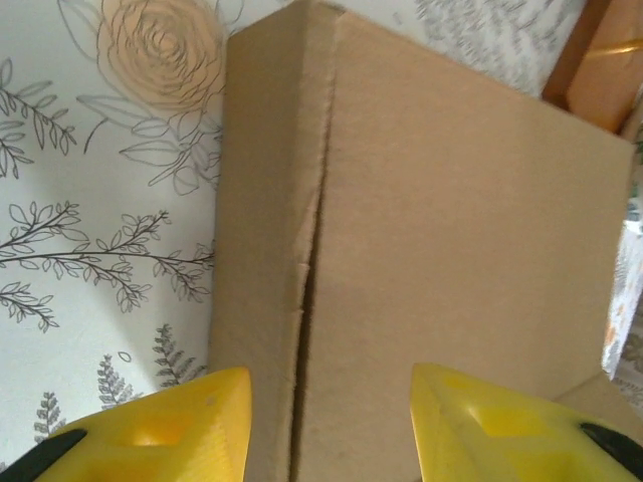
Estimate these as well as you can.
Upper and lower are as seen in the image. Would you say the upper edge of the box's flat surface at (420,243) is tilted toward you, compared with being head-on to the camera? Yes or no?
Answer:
yes
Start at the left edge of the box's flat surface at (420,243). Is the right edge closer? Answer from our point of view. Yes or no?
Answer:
no
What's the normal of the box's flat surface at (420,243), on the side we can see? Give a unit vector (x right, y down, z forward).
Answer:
x=0.61, y=0.17, z=-0.77
